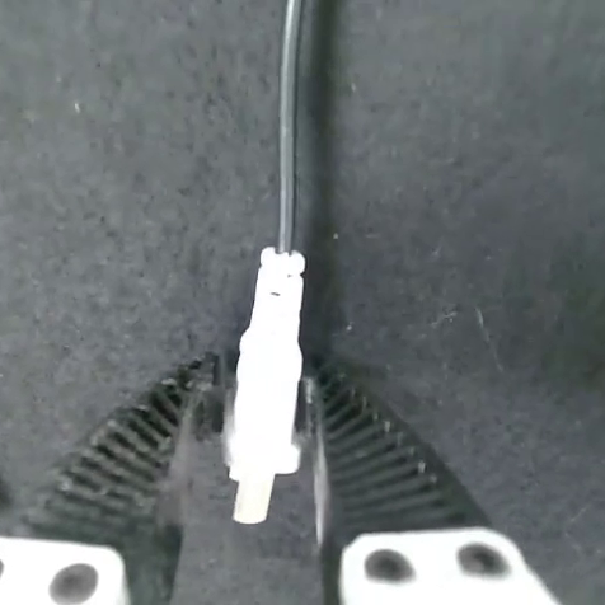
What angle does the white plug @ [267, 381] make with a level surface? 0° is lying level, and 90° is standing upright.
6 degrees.

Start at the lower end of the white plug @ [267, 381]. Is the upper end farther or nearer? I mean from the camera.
Nearer.

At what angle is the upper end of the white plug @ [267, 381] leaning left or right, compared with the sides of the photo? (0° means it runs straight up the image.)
8 degrees right.

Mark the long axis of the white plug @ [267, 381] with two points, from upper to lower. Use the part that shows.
[287, 250] and [246, 523]

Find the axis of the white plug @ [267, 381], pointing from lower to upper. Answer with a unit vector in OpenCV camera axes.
[0.15, -0.95, -0.28]

